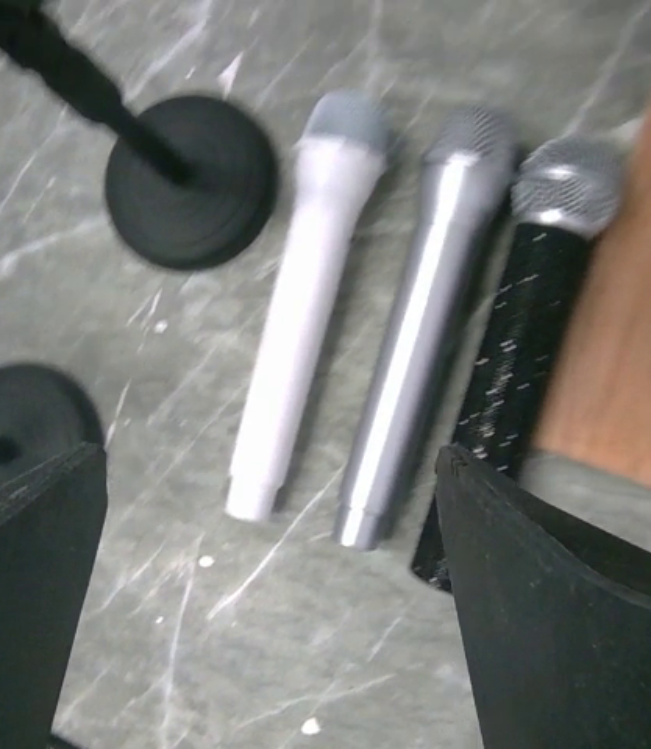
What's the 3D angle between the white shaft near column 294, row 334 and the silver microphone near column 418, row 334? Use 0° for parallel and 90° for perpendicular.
2 degrees.
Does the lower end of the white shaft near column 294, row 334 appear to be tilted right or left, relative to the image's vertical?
Left.
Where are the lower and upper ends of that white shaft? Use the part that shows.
column 245, row 520 and column 345, row 144
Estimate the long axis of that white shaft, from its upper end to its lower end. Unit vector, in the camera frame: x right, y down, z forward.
x=-0.26, y=0.97, z=0.04
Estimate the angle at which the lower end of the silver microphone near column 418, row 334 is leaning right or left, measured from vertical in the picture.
Left by 17 degrees.
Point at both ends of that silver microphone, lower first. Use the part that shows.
column 351, row 547 and column 487, row 108
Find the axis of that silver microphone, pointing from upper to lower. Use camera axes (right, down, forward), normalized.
x=-0.29, y=0.96, z=0.04
